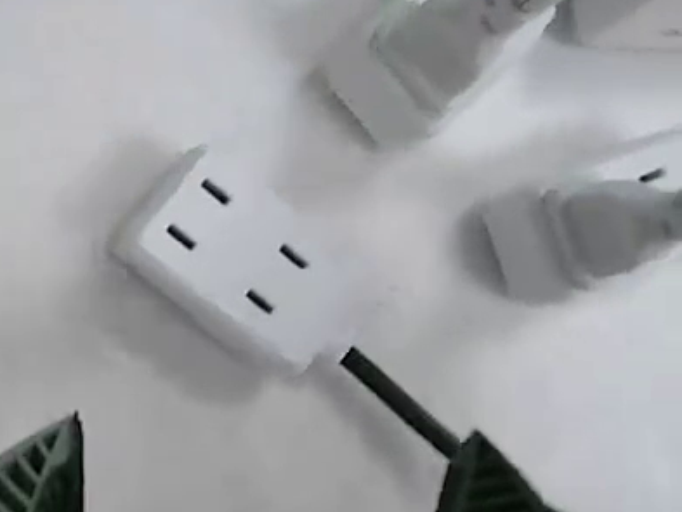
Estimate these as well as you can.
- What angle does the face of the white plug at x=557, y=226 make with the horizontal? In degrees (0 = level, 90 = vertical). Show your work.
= Normal (right, down, forward): [0.35, 0.08, -0.93]
Up: [0.41, 0.04, -0.91]
Result: 5°
